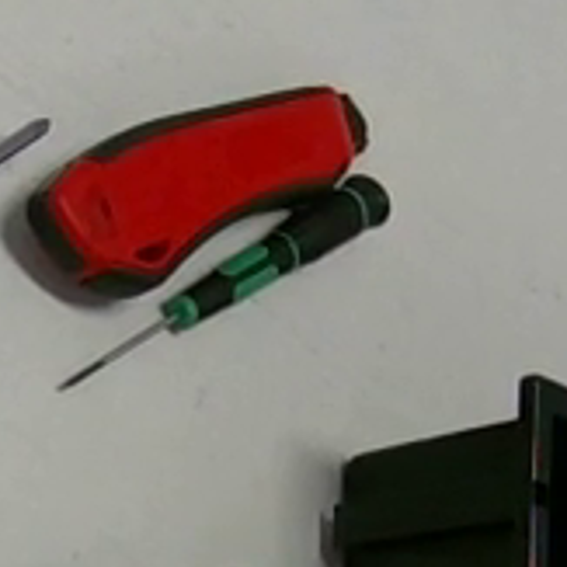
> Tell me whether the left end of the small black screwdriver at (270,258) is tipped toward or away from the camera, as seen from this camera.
Toward the camera
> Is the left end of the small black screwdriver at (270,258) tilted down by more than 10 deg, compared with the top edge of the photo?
Yes
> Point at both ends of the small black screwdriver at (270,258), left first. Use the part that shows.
(162,326) and (382,186)
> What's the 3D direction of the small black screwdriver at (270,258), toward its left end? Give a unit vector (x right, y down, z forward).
x=-0.62, y=0.38, z=-0.69
